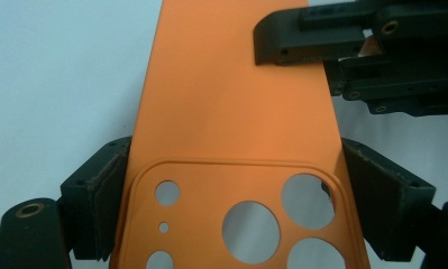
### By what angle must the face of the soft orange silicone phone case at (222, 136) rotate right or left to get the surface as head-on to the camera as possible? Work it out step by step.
Normal (right, down, forward): [0.07, -0.37, -0.93]
Result: turn it 4 degrees left

